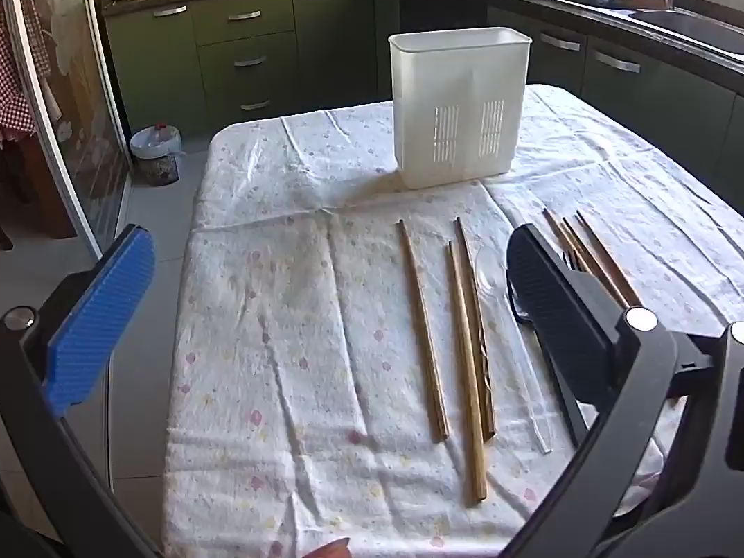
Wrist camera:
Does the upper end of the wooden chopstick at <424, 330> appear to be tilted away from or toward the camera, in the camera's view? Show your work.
Ends: upper <402, 218>; lower <442, 440>
Axis, lower to upper (right, down, forward): [-0.06, -0.71, 0.70]
Result: Away from the camera

